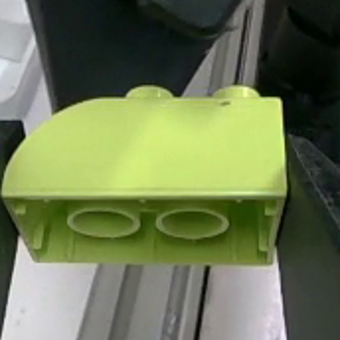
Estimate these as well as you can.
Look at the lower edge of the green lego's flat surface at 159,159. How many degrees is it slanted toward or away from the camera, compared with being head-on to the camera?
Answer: toward the camera by 29°
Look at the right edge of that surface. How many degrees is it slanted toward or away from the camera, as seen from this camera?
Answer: toward the camera by 5°
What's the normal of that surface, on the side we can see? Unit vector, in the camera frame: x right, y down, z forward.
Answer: (-0.07, -0.47, -0.88)
